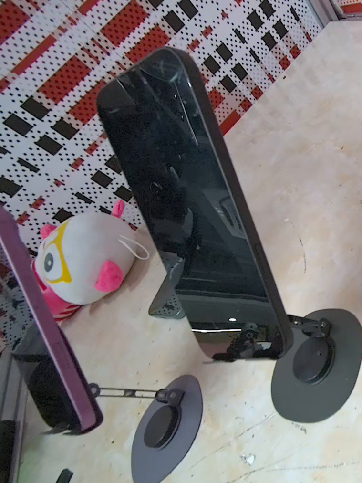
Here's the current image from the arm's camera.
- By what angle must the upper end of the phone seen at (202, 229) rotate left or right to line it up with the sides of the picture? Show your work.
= Ends: upper (126, 47); lower (259, 366)
Result: Turn it right by 23 degrees.
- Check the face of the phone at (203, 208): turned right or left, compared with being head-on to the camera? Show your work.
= Normal (right, down, forward): x=-0.78, y=0.27, z=-0.56
Result: Left.
